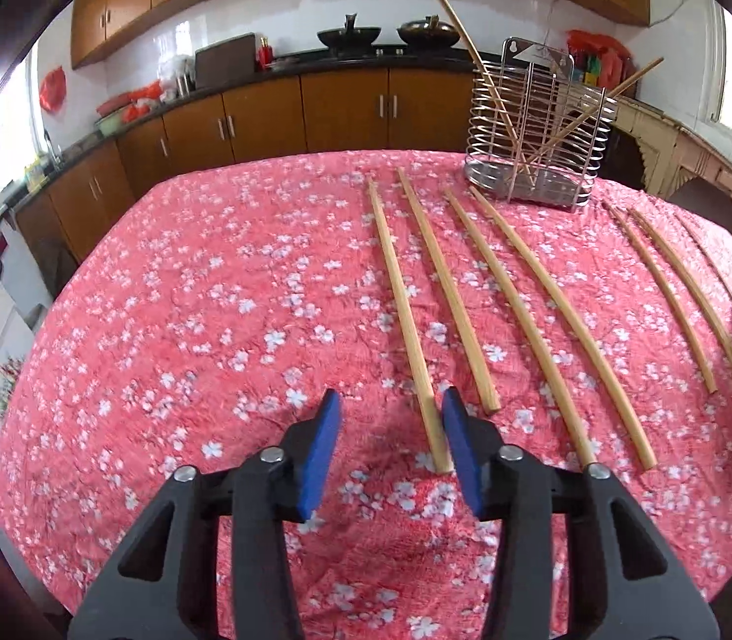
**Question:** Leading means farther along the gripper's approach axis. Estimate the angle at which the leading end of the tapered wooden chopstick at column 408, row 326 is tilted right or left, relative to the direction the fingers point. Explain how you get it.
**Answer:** Ends: upper column 370, row 180; lower column 444, row 473
Axis, lower to upper (right, down, forward): [-0.10, -0.75, 0.66]
Fingers: [0.07, -0.26, 0.96]
Result: 11 deg left

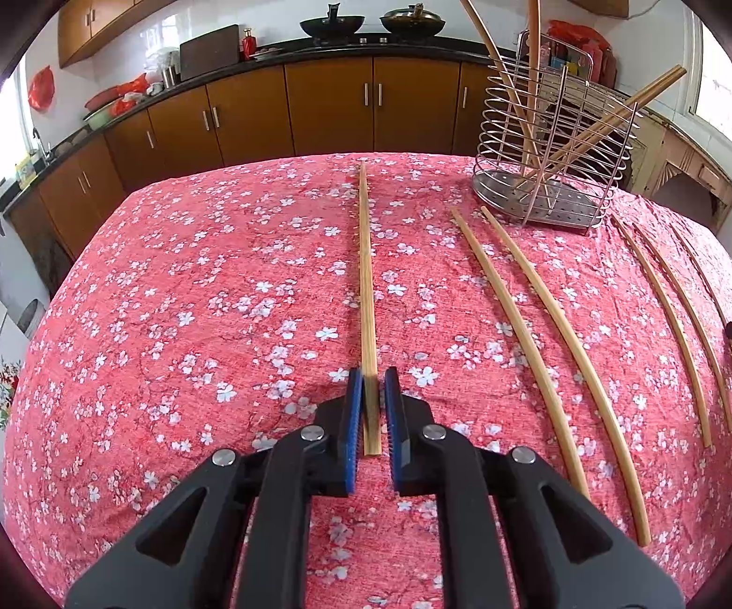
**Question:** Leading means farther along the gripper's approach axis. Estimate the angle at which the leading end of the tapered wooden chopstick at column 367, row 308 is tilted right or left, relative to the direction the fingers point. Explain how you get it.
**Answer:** Ends: upper column 362, row 161; lower column 373, row 455
Axis, lower to upper (right, down, forward): [-0.03, -0.77, 0.64]
Fingers: [0.02, -0.26, 0.96]
Result: 3 deg left

